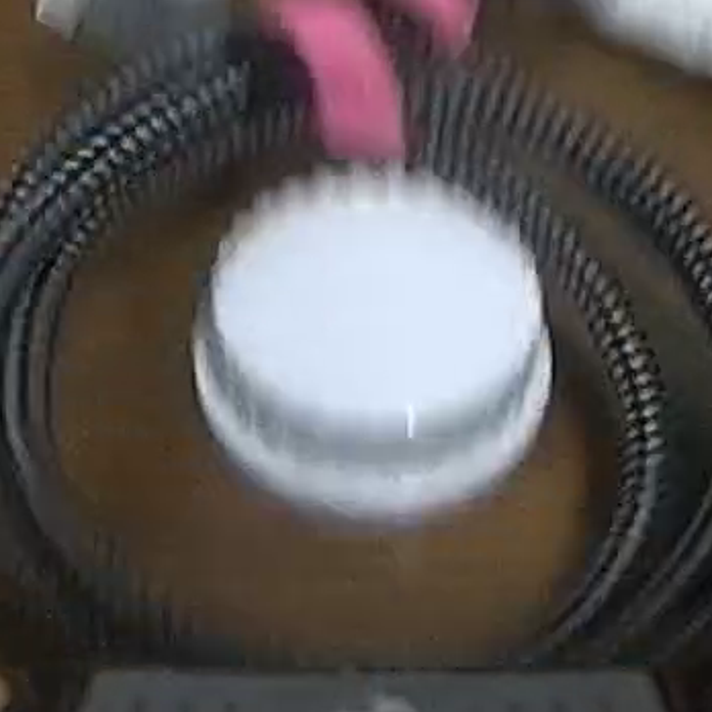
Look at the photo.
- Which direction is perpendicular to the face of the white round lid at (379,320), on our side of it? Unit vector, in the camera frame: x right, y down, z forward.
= [-0.04, -0.40, -0.91]
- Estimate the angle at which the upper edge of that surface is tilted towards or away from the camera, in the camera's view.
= 25 deg away from the camera.
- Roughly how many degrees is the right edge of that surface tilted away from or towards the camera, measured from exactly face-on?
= 2 deg towards the camera.
